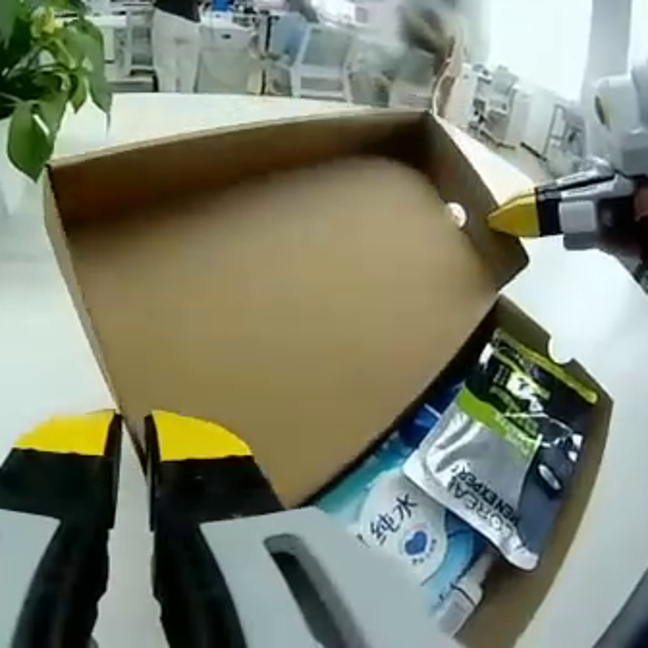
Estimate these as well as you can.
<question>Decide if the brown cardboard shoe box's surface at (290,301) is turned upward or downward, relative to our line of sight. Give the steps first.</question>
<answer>Normal (right, down, forward): (0.50, -0.37, -0.78)
Result: upward</answer>
